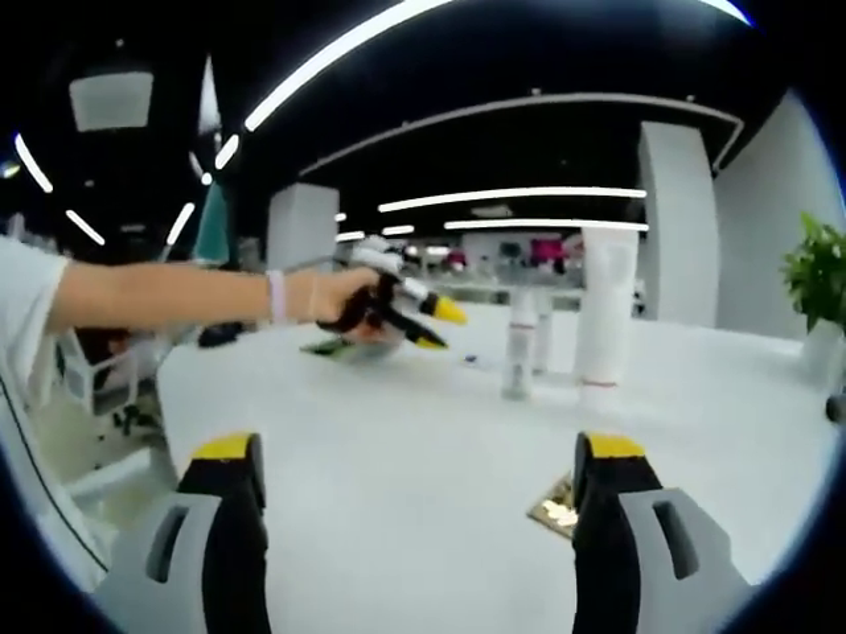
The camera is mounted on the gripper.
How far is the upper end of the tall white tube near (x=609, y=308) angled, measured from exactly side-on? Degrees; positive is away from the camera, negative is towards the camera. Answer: -4
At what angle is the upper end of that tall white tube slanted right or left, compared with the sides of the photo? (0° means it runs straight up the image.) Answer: 5° right
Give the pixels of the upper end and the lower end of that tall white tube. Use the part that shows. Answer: (x=610, y=229) and (x=598, y=385)
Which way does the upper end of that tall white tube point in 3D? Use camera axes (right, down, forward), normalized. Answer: (0.02, -0.99, -0.14)
